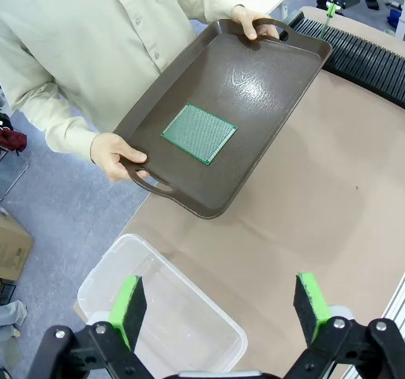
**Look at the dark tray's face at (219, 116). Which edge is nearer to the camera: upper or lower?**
The lower edge

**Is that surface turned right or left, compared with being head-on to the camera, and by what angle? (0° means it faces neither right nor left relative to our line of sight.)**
Left by 19°

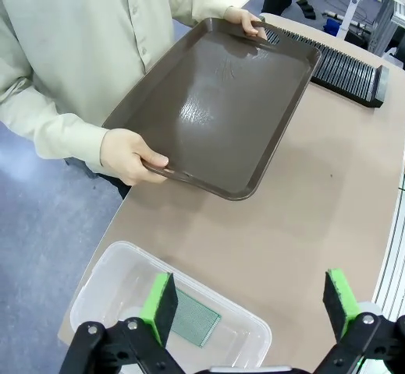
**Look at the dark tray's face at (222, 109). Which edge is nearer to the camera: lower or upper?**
The lower edge

